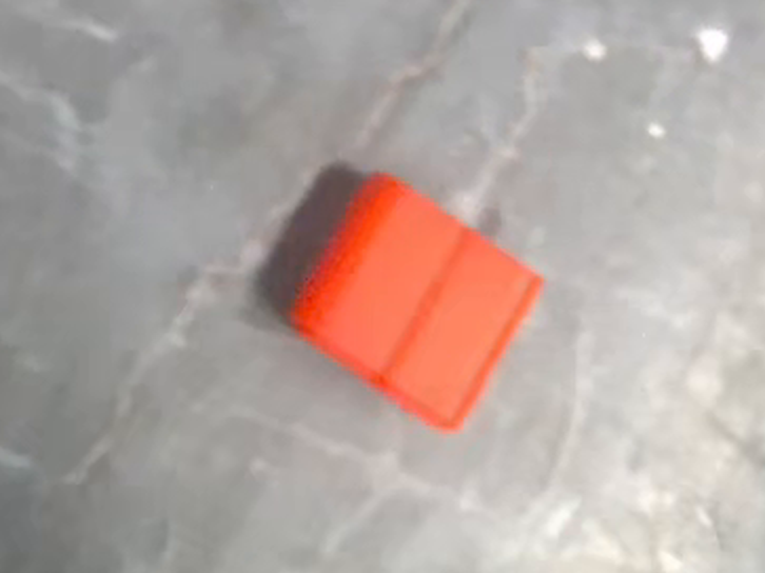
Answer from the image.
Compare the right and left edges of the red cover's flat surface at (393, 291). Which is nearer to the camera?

The left edge.

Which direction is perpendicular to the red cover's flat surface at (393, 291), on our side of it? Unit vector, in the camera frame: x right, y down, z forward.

(0.22, 0.11, -0.97)

